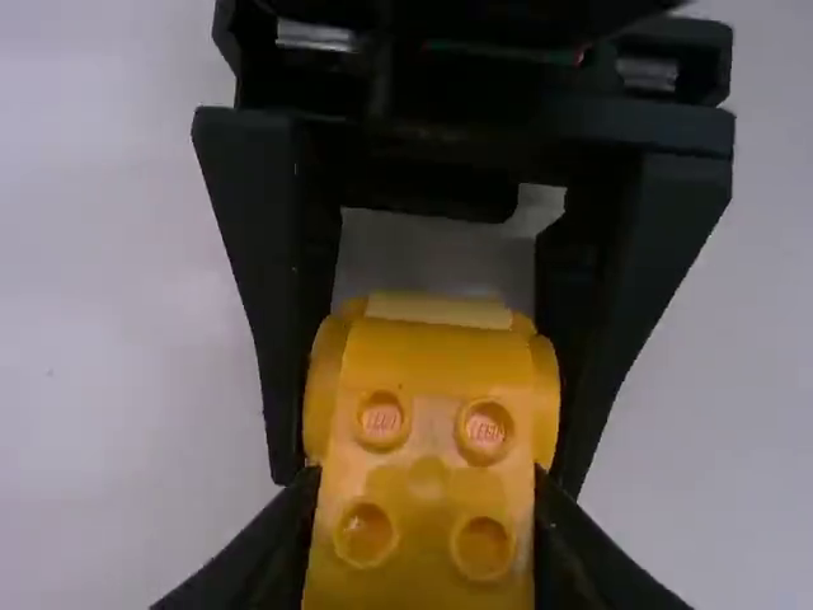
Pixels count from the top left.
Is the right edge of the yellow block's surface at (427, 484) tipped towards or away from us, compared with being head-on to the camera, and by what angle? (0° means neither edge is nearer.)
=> 3 degrees away
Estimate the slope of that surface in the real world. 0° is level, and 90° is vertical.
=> 5 degrees
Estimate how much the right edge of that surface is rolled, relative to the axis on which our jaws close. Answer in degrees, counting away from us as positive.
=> 2
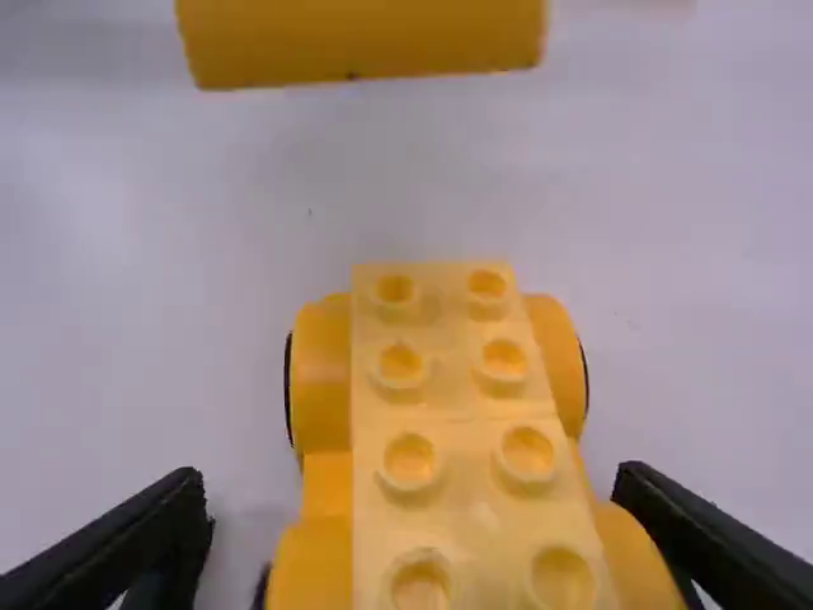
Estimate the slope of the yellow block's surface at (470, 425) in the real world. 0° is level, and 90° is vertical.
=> 1 degree
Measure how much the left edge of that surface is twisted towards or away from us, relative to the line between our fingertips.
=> 2 degrees towards
